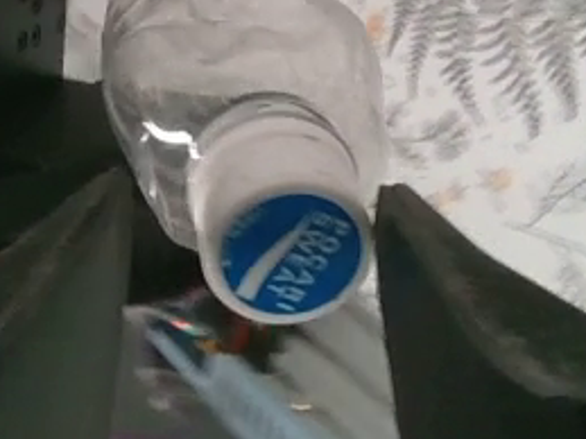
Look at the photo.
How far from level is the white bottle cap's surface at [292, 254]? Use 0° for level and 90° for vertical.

58 deg

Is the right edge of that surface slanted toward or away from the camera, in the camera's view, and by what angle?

away by 5 deg

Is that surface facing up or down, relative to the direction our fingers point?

up

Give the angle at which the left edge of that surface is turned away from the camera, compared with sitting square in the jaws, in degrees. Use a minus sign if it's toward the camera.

-2

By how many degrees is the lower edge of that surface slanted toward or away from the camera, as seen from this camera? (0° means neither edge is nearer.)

away by 32 deg

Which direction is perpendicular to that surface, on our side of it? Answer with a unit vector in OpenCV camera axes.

x=0.07, y=0.49, z=-0.87

